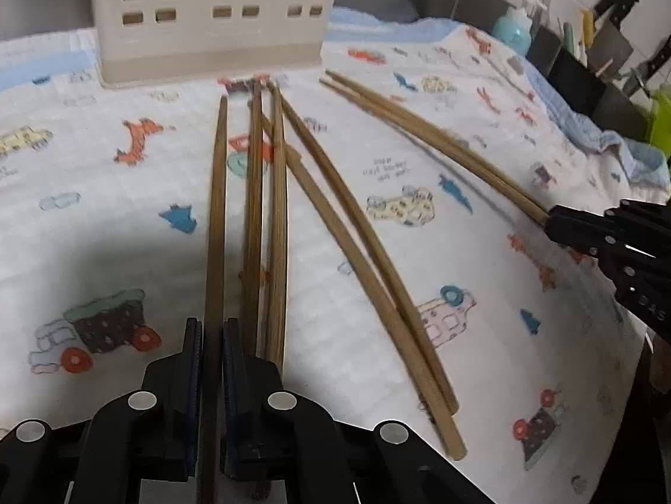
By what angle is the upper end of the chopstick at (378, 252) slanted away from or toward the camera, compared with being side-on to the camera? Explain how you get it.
Ends: upper (280, 100); lower (453, 414)
Axis, lower to upper (right, down, forward): [-0.42, -0.81, 0.41]
Result: 27° away from the camera
